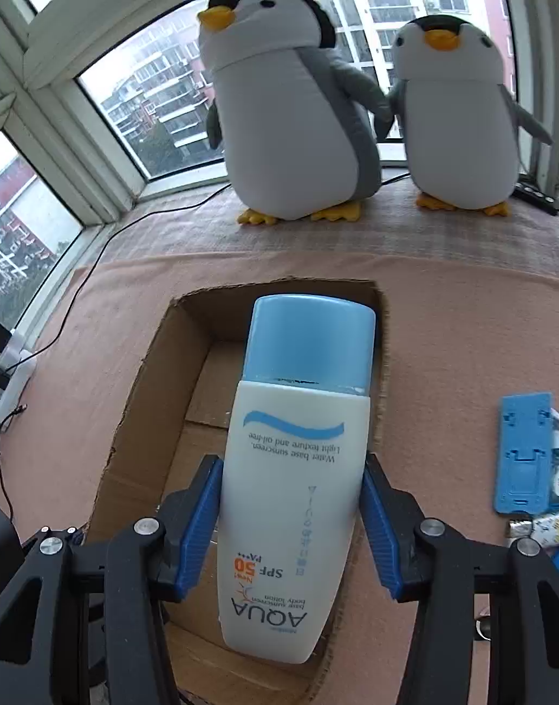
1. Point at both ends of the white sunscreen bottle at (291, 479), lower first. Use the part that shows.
(262, 659) and (317, 296)
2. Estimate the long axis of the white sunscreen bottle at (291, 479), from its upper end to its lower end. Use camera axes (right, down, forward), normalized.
x=-0.14, y=0.98, z=-0.14
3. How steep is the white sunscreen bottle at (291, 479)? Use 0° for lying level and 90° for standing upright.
20 degrees
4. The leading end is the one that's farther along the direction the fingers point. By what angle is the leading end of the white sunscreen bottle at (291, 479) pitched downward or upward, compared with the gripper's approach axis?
upward by 71 degrees
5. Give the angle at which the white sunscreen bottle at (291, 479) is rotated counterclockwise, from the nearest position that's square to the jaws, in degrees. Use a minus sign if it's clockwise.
-8
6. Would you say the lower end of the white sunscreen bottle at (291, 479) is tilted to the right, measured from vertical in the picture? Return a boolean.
false
